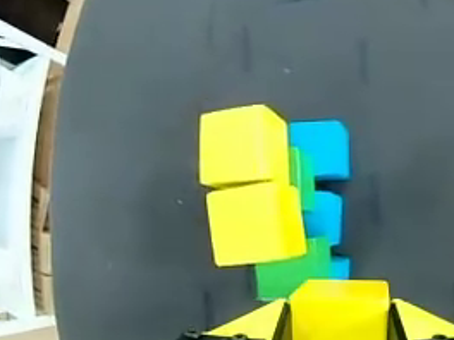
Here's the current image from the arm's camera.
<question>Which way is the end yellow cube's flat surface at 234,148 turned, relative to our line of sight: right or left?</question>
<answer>Left</answer>
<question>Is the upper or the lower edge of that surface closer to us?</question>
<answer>Lower</answer>
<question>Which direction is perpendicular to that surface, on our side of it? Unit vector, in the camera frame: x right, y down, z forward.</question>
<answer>(-0.44, -0.14, -0.89)</answer>
